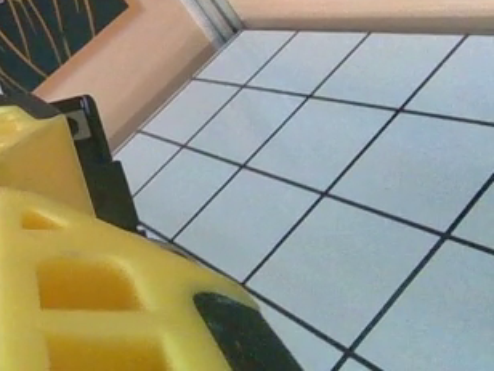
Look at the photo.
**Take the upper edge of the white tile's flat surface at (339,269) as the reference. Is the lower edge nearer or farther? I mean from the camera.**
Nearer

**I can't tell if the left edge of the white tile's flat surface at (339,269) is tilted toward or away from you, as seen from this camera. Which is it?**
Away

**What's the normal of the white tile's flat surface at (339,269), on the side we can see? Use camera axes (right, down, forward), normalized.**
x=-0.47, y=-0.69, z=-0.55

